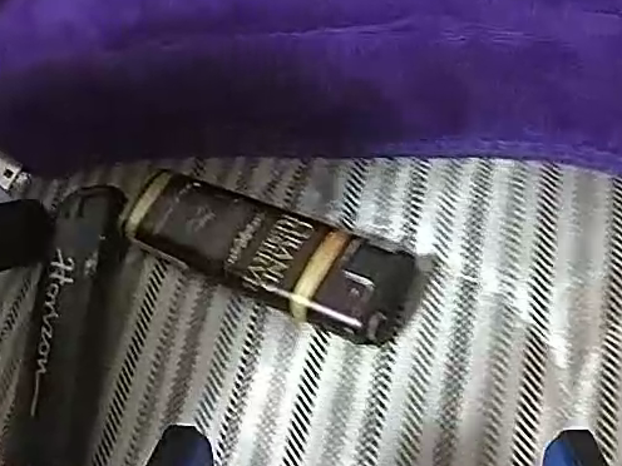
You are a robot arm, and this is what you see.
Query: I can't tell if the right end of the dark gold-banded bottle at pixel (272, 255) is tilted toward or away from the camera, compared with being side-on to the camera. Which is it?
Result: Toward.
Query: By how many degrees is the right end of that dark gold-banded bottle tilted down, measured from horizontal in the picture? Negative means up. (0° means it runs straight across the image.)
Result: 22
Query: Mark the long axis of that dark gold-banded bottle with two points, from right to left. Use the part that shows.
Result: (413, 312) and (131, 197)
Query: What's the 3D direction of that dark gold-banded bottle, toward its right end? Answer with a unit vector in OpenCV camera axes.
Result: x=0.80, y=0.30, z=-0.52
